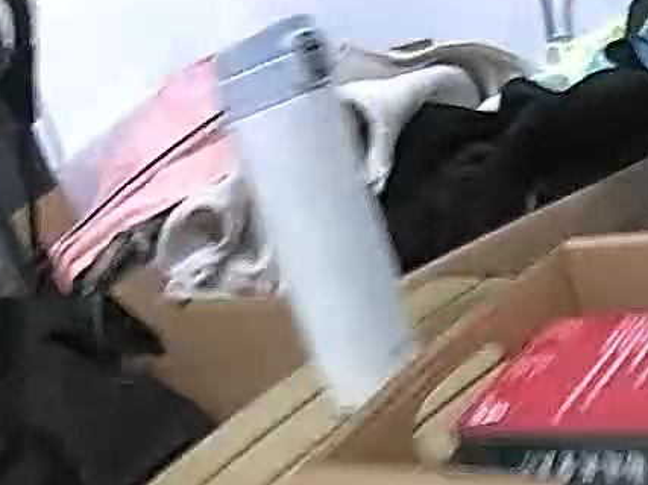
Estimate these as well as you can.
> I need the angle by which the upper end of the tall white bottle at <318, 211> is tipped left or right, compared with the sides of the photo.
Left by 19 degrees
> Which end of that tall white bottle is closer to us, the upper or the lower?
The upper end
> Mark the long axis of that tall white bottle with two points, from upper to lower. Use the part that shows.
<260, 28> and <386, 394>
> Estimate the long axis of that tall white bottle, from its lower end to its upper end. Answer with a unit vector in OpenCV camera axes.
(-0.35, -0.91, -0.23)
